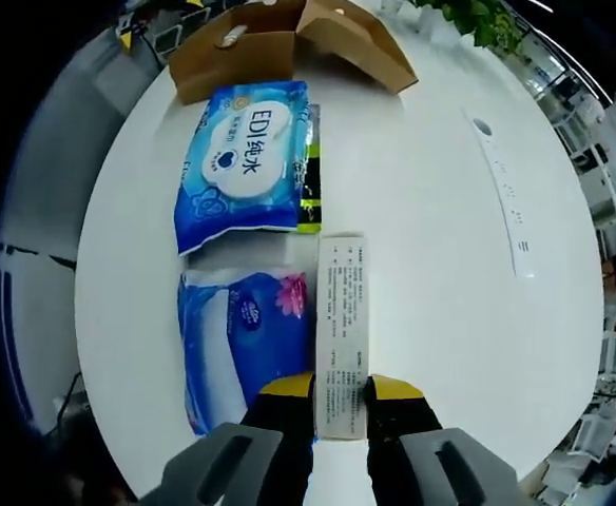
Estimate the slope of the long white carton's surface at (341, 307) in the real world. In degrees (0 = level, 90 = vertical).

7 deg.

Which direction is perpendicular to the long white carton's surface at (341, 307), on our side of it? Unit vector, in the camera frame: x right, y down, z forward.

(-0.09, -0.25, -0.96)

